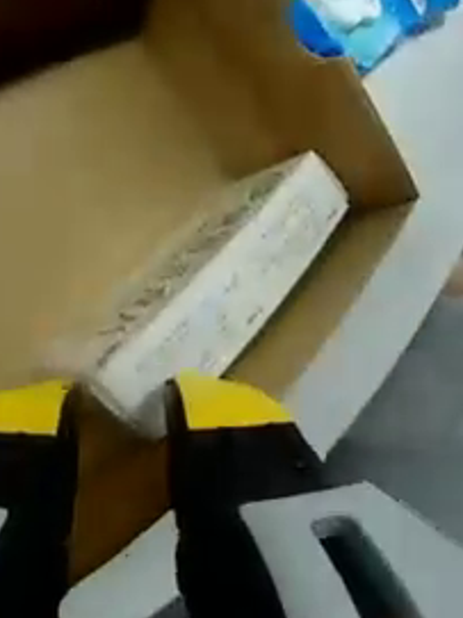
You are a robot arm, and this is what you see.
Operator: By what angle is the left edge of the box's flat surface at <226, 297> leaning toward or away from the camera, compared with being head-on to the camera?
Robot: Toward by 34°
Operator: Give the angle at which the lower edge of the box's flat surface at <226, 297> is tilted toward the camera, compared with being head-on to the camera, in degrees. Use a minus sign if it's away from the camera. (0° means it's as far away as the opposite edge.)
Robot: 5
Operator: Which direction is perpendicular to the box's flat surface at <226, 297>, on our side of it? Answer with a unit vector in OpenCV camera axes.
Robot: (0.57, -0.05, -0.82)
